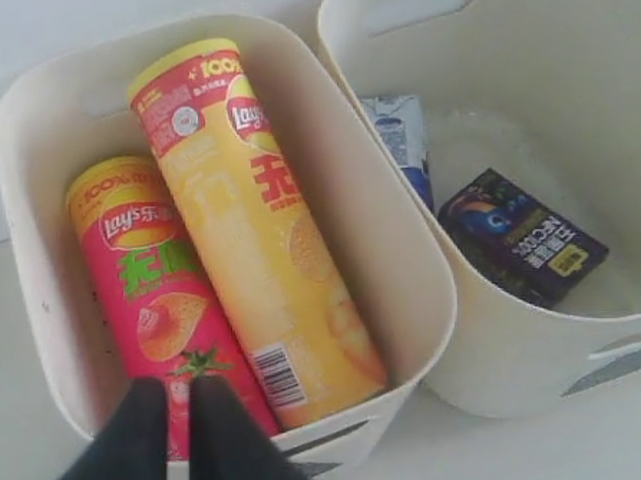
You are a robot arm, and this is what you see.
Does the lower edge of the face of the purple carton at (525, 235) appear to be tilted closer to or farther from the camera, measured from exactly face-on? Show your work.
Normal (right, down, forward): [0.10, -0.52, -0.85]
Result: Closer.

